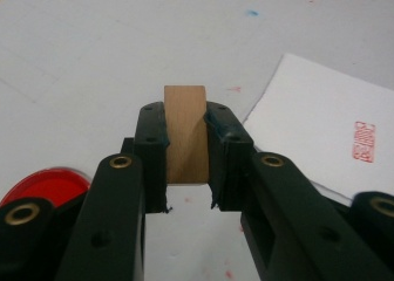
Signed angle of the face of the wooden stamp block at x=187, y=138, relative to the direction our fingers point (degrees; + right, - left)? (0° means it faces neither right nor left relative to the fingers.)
2
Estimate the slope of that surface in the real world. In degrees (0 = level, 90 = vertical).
18 degrees
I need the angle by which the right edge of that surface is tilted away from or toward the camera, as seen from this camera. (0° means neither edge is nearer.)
away from the camera by 6 degrees
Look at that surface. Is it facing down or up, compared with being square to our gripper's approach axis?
up
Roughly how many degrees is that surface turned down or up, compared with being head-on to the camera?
up by 9 degrees
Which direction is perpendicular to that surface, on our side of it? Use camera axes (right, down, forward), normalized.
x=0.14, y=-0.15, z=-0.98
